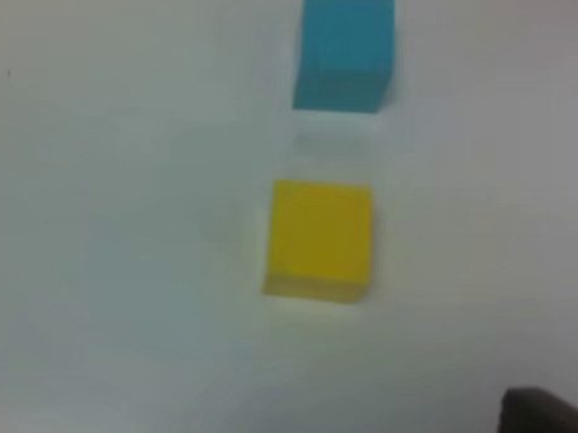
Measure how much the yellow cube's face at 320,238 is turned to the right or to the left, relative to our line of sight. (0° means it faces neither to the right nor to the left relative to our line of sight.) Right by 9°
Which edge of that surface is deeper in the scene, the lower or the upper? Upper
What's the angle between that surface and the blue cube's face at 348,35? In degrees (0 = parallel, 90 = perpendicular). 2°
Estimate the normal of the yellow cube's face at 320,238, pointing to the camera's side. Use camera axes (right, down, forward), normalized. (0.11, -0.35, -0.93)
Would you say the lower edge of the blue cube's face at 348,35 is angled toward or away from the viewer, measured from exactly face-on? Toward
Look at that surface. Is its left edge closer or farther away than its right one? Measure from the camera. Closer
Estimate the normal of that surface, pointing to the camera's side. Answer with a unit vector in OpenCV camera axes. (0.09, -0.32, -0.94)
